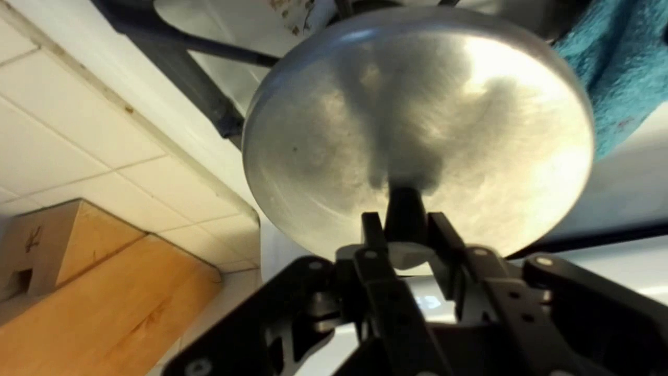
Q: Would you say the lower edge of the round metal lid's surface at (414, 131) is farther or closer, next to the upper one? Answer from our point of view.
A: Farther.
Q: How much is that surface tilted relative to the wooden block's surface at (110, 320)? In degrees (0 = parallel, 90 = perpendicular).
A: 86°.
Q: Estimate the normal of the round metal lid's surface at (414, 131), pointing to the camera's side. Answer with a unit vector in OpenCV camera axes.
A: [-0.11, 0.73, -0.68]
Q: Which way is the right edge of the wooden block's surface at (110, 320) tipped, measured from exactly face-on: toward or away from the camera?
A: Away.
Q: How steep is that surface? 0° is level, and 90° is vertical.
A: 88°.
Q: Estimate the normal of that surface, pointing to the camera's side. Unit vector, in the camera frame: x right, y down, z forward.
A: [0.93, -0.24, -0.29]
